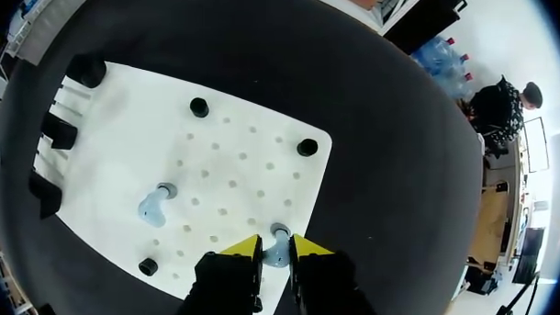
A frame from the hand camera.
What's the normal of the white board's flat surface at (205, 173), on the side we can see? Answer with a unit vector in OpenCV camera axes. x=0.21, y=-0.16, z=-0.97
